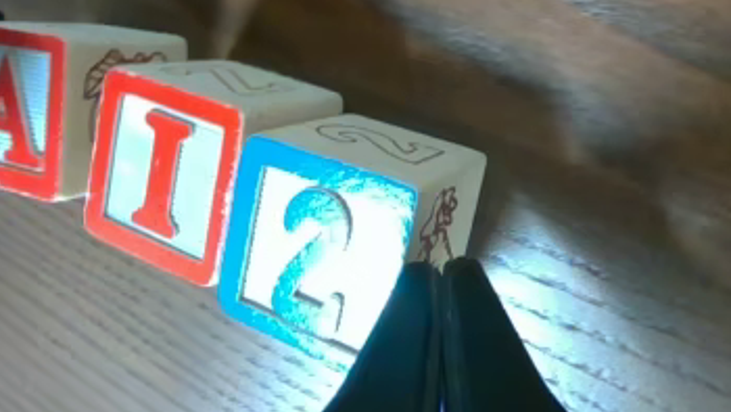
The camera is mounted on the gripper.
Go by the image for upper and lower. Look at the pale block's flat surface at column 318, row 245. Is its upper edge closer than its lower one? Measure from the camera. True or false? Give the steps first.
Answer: Normal (right, down, forward): (-0.47, 0.21, -0.86)
Result: true
